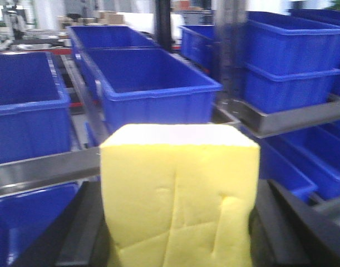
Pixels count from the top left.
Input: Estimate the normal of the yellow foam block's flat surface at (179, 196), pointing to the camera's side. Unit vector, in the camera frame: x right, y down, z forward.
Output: (0.09, 0.19, -0.98)
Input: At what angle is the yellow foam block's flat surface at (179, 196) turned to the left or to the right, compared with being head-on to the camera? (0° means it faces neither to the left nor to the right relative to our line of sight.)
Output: Right by 8 degrees.
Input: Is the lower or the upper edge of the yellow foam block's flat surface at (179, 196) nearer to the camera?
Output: Upper.
